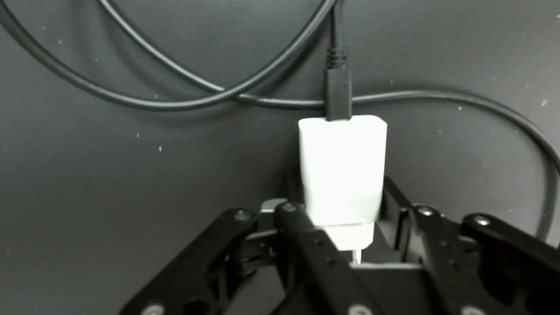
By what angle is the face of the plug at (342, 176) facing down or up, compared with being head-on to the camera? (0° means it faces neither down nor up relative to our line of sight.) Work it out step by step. Normal (right, down, forward): [0.01, 0.26, -0.96]
Result: 19 degrees down
